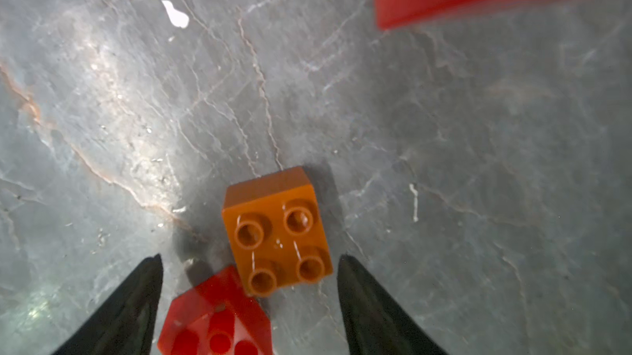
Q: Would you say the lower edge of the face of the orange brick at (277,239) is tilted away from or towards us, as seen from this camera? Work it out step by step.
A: Normal (right, down, forward): [0.26, 0.29, -0.92]
Result: Away.
